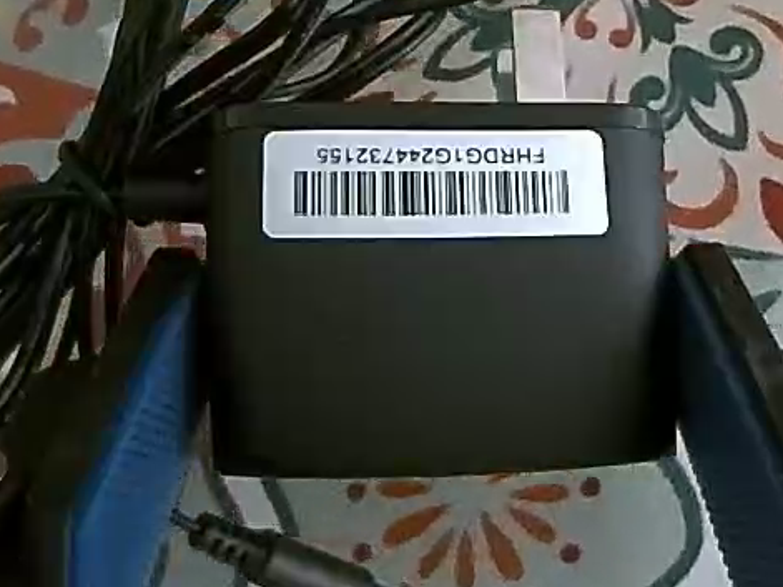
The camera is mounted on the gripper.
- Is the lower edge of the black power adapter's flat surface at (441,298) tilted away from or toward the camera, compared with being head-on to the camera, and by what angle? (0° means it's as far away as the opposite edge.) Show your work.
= Normal (right, down, forward): [0.05, -0.06, -1.00]
Result: 3° toward the camera.
